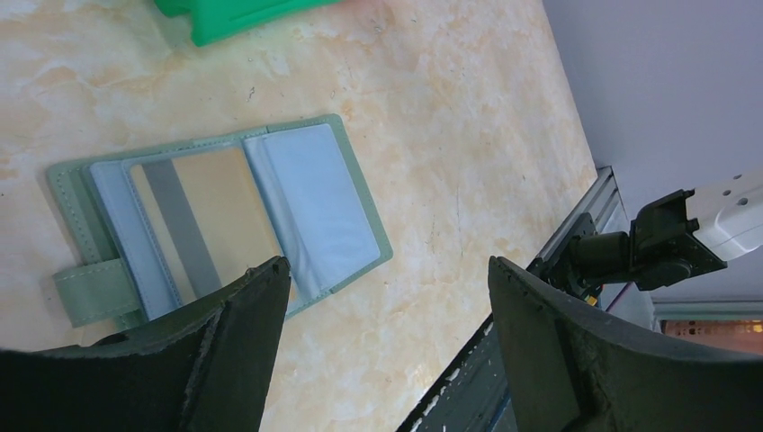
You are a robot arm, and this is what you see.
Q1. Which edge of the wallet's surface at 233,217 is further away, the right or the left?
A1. right

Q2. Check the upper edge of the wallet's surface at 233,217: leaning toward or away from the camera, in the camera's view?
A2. away

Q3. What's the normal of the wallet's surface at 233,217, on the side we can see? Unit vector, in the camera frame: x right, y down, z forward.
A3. [0.70, -0.20, -0.69]

